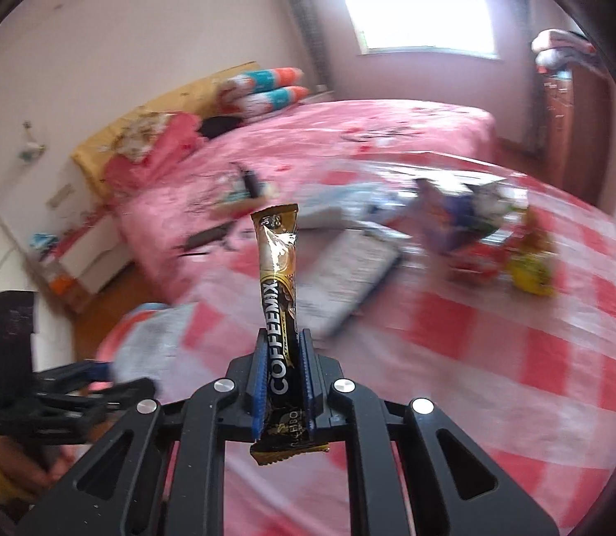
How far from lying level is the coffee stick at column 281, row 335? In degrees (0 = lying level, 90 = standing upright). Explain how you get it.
Ends: lower column 288, row 464; upper column 276, row 204
Axis, upper to lower (right, down, forward): (0.09, 0.88, -0.47)
Up: (-0.23, -0.70, -0.68)
Result: 18°
